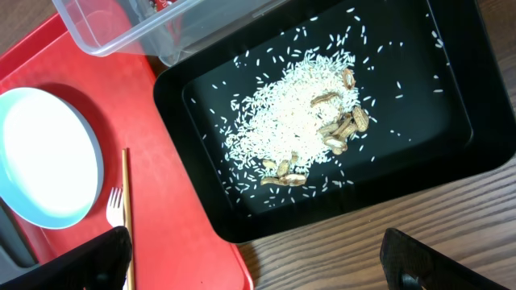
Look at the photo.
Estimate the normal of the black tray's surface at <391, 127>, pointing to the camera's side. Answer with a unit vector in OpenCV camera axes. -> [-0.21, 0.19, -0.96]
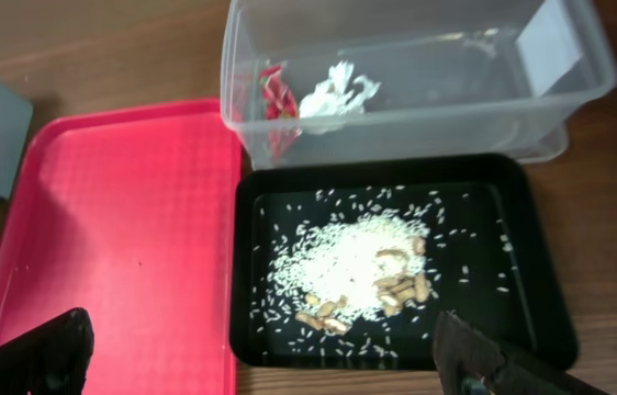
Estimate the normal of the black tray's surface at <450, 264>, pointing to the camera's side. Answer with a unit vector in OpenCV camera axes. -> [-0.07, -0.38, -0.92]
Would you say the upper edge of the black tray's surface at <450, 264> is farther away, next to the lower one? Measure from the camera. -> yes
